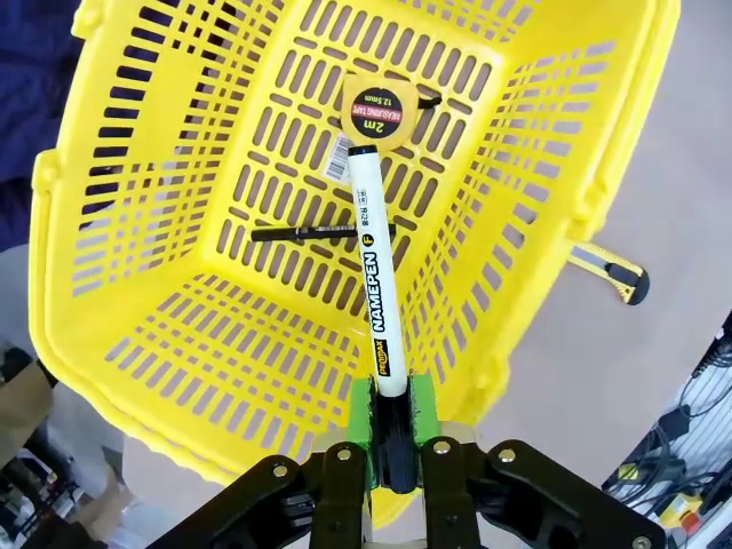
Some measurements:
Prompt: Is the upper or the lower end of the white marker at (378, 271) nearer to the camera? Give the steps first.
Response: Ends: lower (392, 396); upper (363, 145)
Axis, upper to lower (right, down, forward): (0.12, 0.96, 0.27)
Result: upper

